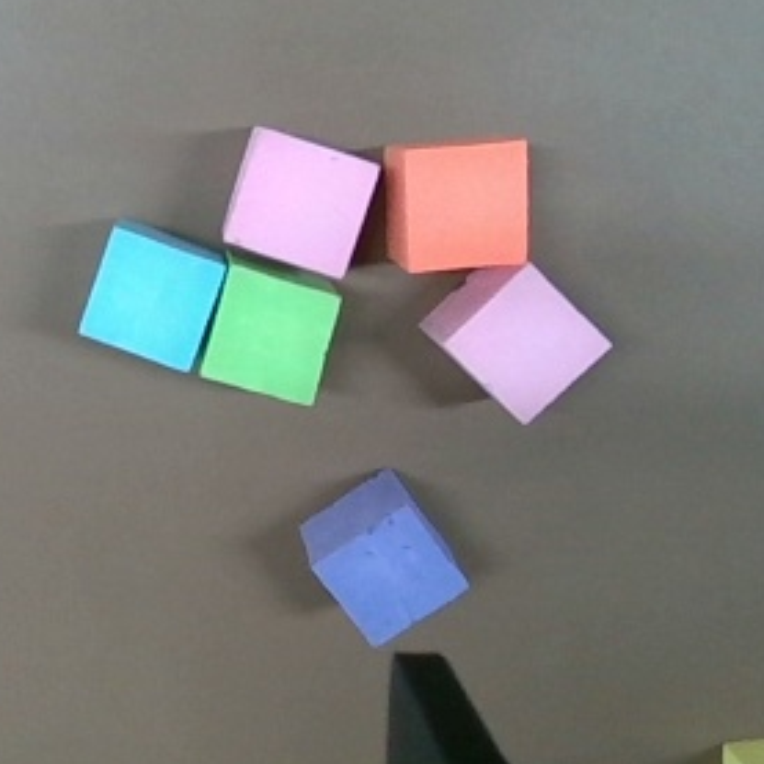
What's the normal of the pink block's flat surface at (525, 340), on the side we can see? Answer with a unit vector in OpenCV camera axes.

(0.16, 0.22, -0.96)

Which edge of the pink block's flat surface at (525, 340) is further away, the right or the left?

The right edge

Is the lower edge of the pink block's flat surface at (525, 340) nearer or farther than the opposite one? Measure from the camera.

Farther

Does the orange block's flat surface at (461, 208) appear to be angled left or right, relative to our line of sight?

Right

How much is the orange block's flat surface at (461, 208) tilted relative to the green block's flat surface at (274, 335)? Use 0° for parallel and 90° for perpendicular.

1 degree

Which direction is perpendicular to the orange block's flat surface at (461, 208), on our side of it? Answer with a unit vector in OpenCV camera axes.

(0.17, 0.24, -0.96)

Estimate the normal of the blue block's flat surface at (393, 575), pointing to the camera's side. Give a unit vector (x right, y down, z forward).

(0.15, 0.23, -0.96)

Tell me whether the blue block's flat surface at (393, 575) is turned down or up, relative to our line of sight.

Down

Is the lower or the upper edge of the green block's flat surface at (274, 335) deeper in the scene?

The lower edge

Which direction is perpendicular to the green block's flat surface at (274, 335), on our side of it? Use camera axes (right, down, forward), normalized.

(0.18, 0.23, -0.96)

